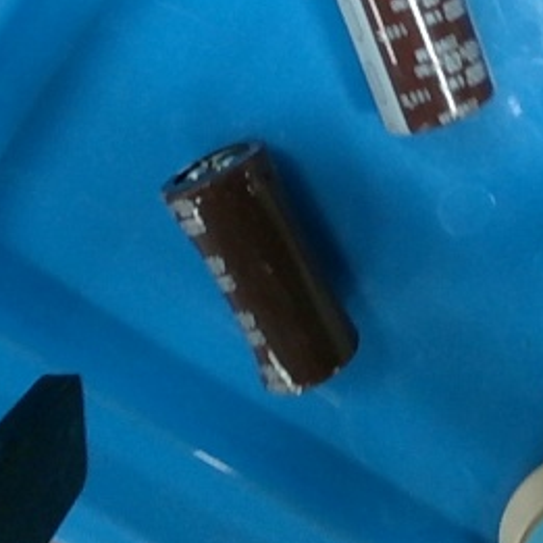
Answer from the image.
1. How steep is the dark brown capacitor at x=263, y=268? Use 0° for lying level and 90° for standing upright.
2°
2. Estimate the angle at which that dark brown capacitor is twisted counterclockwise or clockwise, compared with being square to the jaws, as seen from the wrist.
Counterclockwise by 22°
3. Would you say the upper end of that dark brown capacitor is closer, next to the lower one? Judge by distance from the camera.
Yep
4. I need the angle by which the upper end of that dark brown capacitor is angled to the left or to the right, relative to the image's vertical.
To the left by 25°
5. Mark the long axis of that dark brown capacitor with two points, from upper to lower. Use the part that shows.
x=209, y=153 and x=320, y=385
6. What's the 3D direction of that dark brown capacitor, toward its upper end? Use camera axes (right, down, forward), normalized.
(-0.41, -0.85, -0.32)
